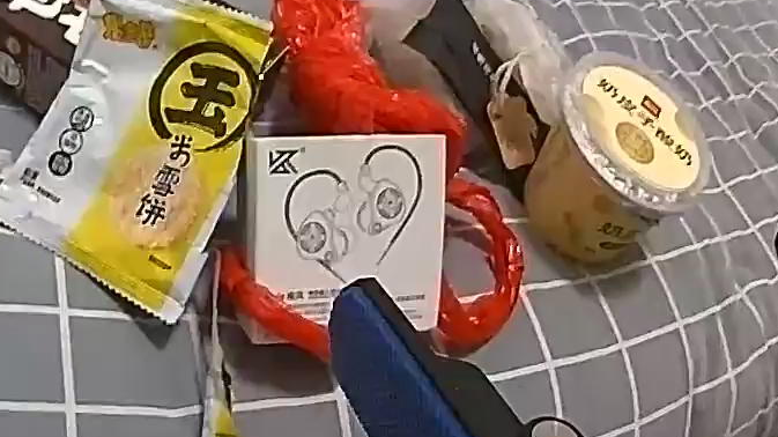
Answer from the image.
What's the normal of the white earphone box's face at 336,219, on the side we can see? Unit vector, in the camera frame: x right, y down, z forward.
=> (0.39, 0.11, -0.91)
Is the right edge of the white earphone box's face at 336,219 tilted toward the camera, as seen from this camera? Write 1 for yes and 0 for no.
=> 0
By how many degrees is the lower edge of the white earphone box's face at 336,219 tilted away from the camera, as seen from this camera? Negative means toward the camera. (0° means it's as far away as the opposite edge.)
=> 7
